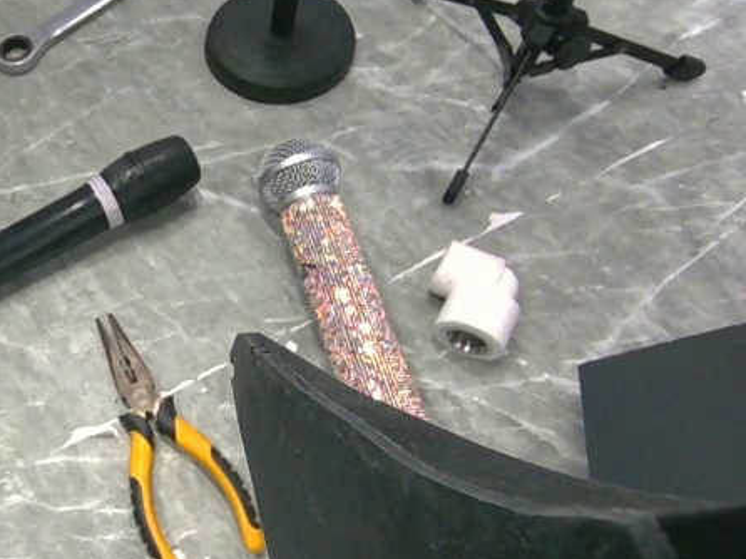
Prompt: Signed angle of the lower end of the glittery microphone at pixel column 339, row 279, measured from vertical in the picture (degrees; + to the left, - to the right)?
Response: -22

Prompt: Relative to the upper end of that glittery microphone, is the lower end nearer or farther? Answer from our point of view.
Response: Nearer

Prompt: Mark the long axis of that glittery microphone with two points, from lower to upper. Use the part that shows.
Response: column 399, row 424 and column 283, row 142

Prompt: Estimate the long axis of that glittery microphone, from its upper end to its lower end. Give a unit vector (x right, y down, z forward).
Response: [0.35, 0.88, -0.31]

